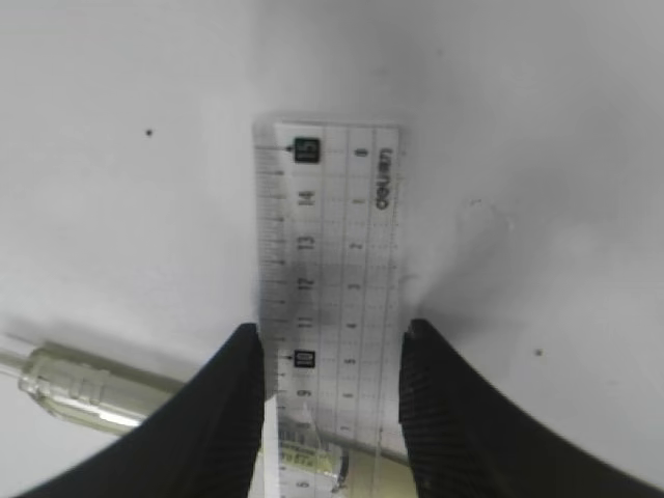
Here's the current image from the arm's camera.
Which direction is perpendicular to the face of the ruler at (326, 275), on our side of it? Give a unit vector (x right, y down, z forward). x=-0.05, y=0.56, z=-0.83
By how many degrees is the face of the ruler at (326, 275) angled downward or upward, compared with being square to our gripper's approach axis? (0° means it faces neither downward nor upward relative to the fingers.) 7 degrees down
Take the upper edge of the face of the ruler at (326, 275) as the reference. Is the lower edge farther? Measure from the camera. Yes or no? Yes
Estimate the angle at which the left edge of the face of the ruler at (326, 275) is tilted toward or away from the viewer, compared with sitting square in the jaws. 4 degrees away
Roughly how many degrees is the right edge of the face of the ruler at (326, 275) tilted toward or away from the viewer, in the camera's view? 4 degrees toward
